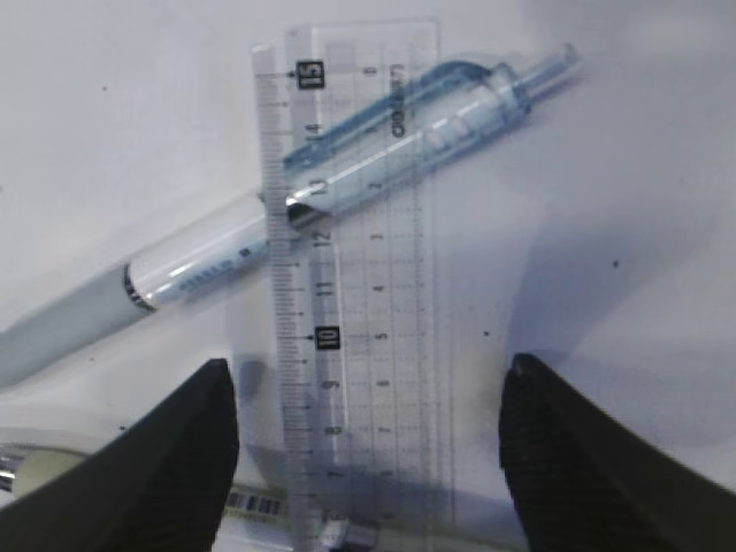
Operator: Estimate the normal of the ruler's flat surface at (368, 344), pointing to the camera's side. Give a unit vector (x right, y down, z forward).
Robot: (-0.04, 0.25, -0.97)
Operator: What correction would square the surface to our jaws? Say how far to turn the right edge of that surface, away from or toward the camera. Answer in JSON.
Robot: {"turn": "away", "degrees": 3}
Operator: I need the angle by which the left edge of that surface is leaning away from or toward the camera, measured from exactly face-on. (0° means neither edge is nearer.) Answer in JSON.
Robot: {"direction": "away", "degrees": 2}
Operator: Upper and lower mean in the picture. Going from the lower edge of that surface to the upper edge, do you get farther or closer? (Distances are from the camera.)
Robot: closer
